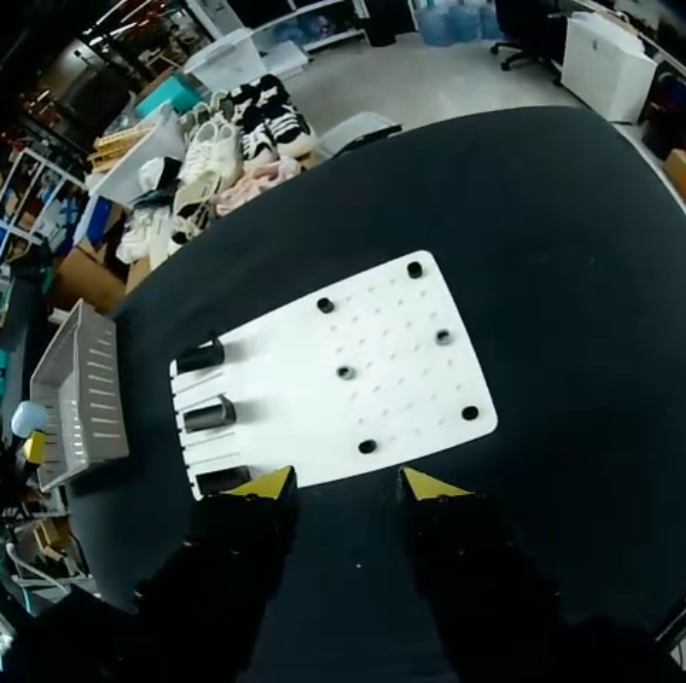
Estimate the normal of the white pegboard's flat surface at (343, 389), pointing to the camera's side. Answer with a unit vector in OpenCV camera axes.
[-0.30, -0.22, -0.93]

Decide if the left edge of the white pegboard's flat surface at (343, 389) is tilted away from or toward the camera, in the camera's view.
Away from the camera.

